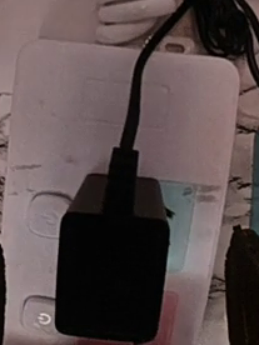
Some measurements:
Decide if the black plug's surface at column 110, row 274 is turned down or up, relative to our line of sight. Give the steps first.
Normal (right, down, forward): [0.02, 0.16, -0.99]
Result: down
